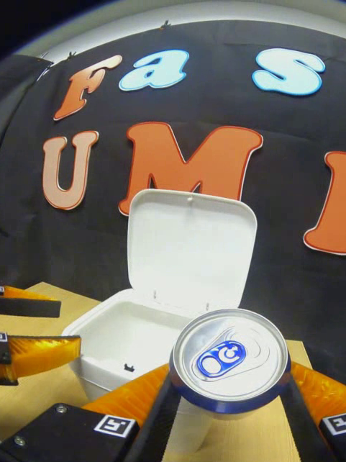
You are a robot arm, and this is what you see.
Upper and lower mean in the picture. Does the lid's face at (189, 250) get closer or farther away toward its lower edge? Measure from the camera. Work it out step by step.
Normal (right, down, forward): (-0.36, 0.16, -0.92)
Result: farther away

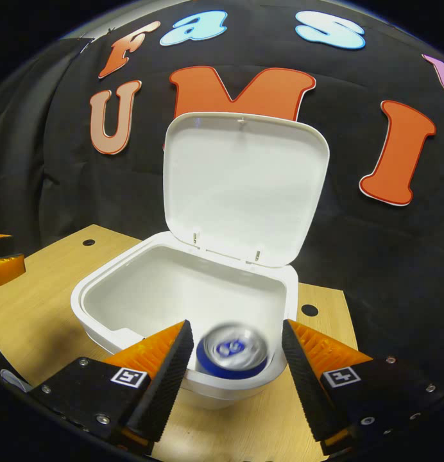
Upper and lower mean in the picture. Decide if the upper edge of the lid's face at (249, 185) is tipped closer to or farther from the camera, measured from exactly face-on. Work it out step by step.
Normal (right, down, forward): (-0.36, 0.41, -0.84)
Result: closer

